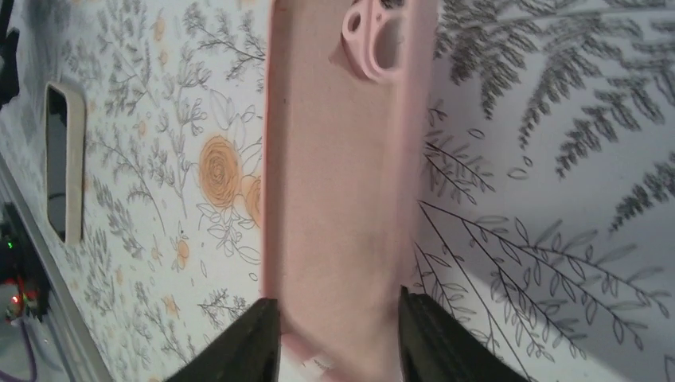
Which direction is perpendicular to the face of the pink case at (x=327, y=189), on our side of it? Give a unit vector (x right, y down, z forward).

(-0.61, 0.08, -0.79)

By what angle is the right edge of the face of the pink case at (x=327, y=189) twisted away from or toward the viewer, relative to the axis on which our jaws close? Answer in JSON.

{"direction": "toward", "degrees": 35}

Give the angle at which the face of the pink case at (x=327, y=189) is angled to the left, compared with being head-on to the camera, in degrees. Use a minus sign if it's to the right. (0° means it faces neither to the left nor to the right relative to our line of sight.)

39

